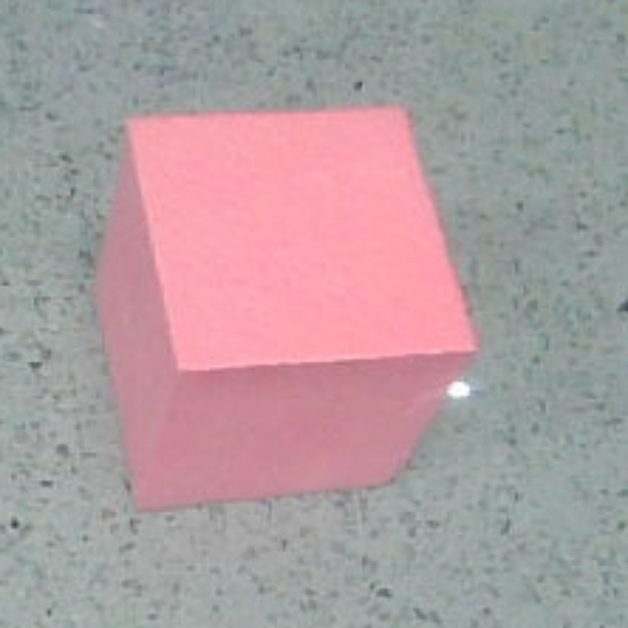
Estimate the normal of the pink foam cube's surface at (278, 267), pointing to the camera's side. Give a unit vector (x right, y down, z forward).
(0.23, -0.55, -0.80)

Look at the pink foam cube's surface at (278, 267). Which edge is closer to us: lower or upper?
The lower edge.

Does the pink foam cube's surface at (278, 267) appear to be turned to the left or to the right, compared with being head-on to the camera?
To the right.

